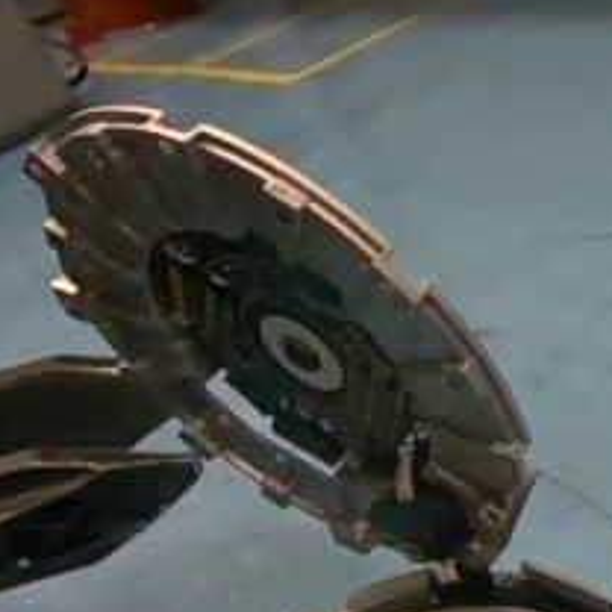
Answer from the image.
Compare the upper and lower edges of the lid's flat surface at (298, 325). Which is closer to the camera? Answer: Upper
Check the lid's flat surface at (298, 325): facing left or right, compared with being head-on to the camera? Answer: Left
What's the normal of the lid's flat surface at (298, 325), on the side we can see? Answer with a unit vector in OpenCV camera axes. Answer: x=-0.62, y=0.59, z=-0.52
